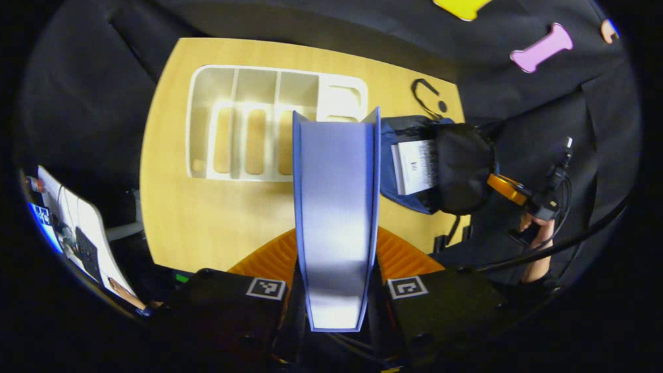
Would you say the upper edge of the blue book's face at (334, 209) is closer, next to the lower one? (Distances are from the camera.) yes
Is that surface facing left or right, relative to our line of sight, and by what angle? right by 1°
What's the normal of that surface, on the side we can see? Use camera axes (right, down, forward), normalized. [0.01, 0.20, -0.98]
